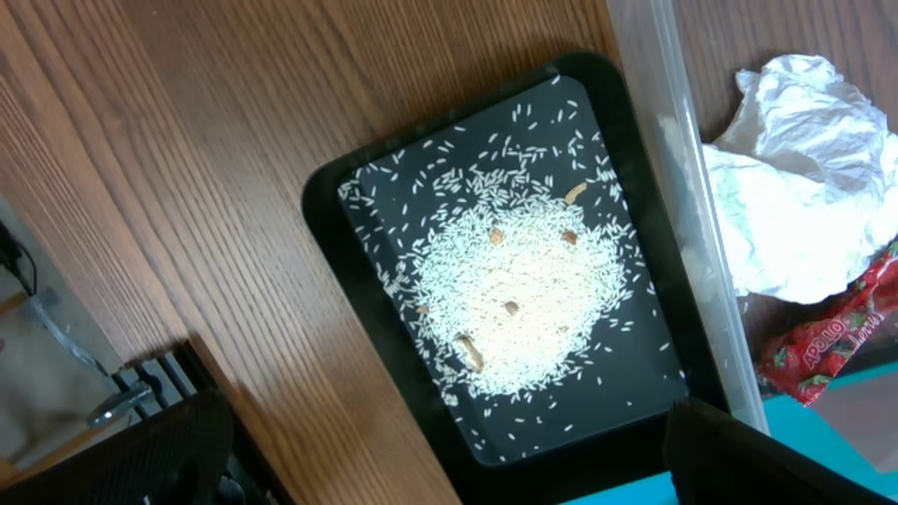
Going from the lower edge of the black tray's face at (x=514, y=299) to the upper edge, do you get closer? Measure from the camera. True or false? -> True
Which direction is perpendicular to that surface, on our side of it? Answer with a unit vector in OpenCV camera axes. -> [-0.06, 0.31, -0.95]
